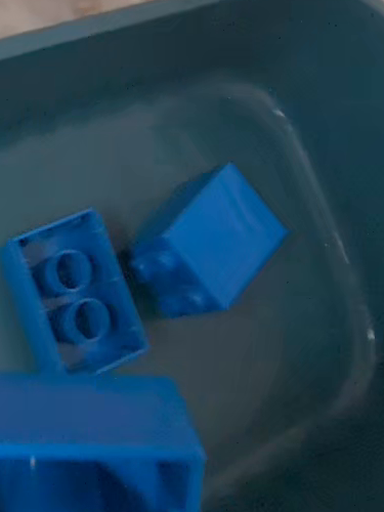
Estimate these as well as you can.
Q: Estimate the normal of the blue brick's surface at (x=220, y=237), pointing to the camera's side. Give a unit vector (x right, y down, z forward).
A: x=0.50, y=-0.15, z=-0.85
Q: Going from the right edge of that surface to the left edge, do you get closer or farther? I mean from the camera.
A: closer
